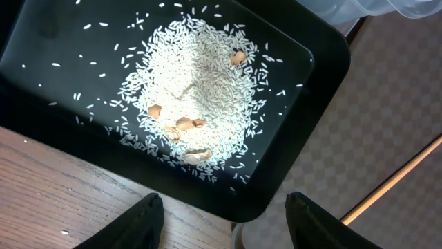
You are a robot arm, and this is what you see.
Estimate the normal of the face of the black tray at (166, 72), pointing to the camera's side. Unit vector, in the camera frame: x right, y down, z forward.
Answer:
[0.13, 0.19, -0.97]
